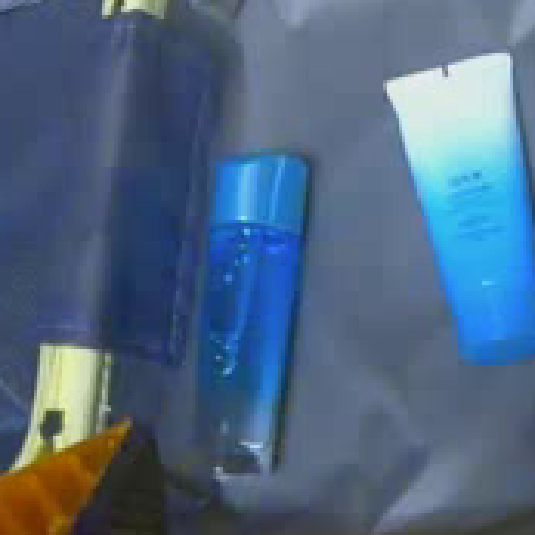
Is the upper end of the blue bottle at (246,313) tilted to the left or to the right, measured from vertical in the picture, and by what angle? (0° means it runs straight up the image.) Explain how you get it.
Ends: upper (263,153); lower (232,472)
Result: to the right by 6 deg

